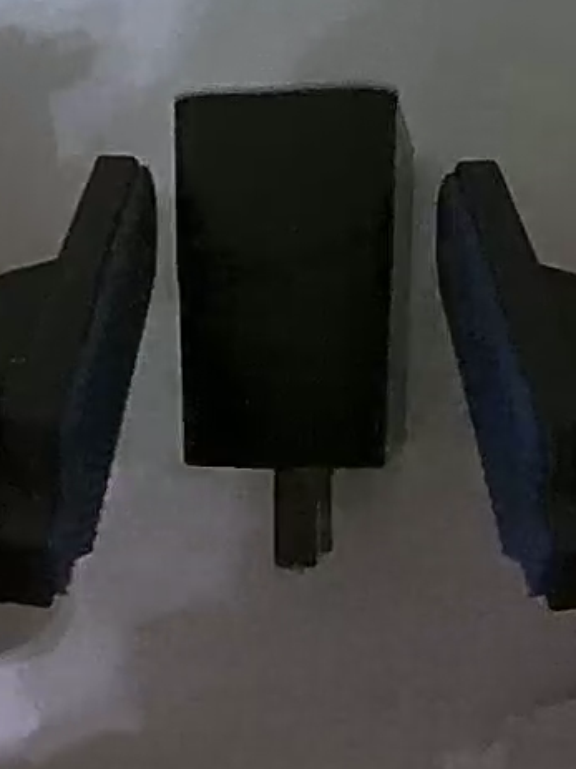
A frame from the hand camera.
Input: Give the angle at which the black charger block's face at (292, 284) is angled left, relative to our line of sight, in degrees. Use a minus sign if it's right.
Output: 2
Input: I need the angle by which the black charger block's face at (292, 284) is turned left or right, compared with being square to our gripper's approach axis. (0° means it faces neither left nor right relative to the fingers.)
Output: Left by 3°
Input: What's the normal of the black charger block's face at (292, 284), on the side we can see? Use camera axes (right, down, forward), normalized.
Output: x=-0.03, y=0.13, z=-0.99
